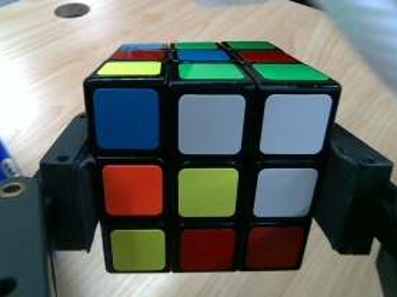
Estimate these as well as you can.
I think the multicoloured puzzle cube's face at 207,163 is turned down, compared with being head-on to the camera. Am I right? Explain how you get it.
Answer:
Normal (right, down, forward): [0.10, 0.37, -0.92]
Result: Yes
